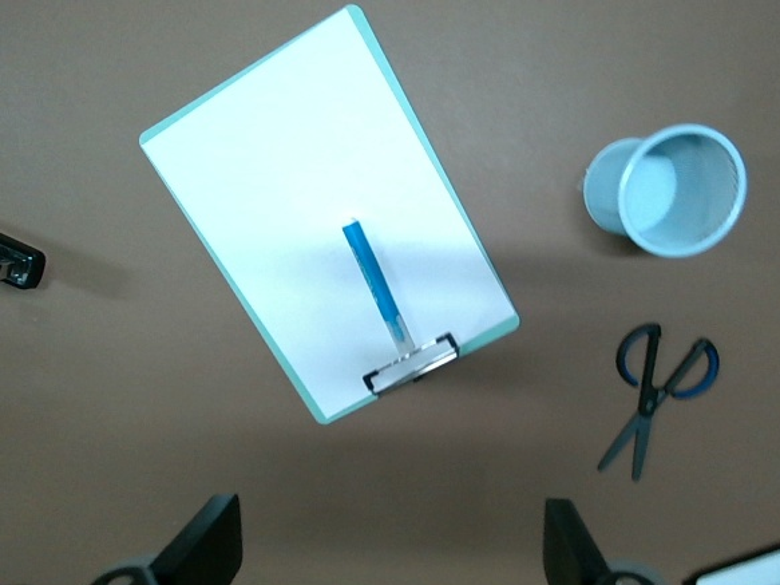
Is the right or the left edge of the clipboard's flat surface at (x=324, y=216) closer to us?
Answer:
Right
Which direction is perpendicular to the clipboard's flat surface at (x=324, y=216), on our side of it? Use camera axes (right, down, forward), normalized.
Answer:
(-0.09, 0.19, -0.98)
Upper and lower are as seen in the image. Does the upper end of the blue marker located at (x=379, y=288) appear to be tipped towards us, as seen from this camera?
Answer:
Yes
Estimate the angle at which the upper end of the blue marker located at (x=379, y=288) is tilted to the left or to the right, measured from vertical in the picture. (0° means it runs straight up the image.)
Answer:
24° left
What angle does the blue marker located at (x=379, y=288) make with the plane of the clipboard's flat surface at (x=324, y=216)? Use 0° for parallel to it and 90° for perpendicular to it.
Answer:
4°
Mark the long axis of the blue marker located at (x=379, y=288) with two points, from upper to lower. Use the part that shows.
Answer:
(x=349, y=221) and (x=408, y=353)
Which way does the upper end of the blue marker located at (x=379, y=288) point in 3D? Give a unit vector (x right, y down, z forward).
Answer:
(-0.39, -0.89, -0.22)
